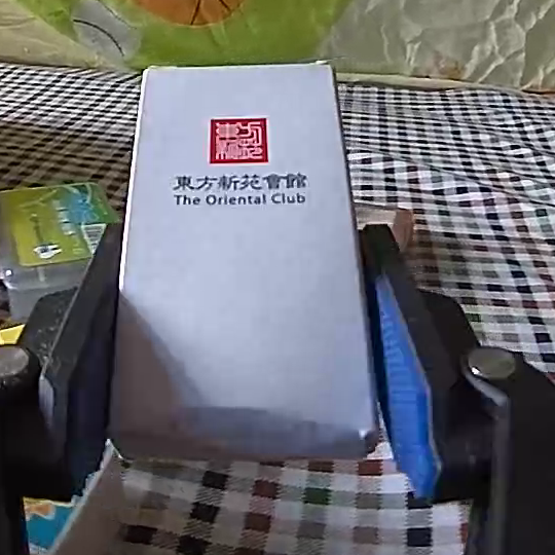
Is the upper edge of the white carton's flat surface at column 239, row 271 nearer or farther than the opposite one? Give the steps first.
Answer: Normal (right, down, forward): [0.04, -0.43, -0.90]
Result: farther
